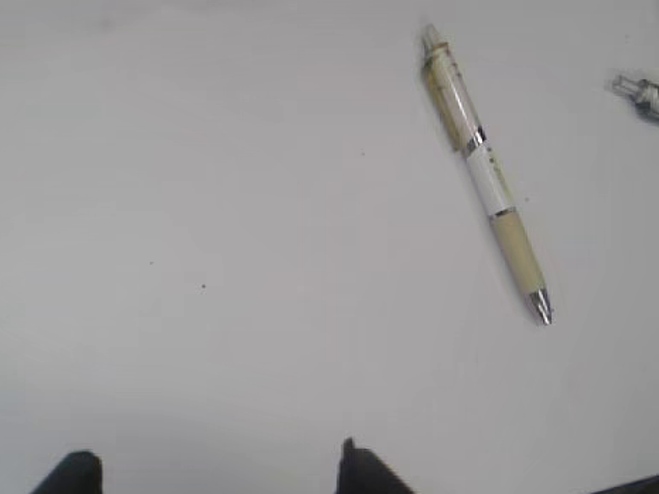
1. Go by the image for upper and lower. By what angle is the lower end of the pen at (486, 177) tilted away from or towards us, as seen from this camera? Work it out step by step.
Ends: lower (549, 324); upper (422, 28)
Axis, upper to lower (right, down, forward): x=0.38, y=0.92, z=-0.10
Result: Towards by 6 degrees.
